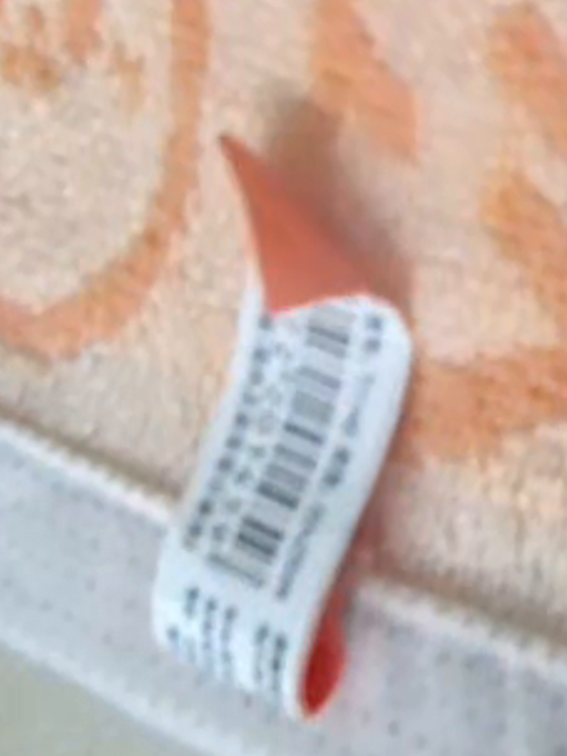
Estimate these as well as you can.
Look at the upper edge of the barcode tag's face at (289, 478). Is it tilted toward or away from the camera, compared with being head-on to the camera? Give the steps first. Normal (right, down, forward): [-0.66, 0.19, -0.73]
Result: Toward.
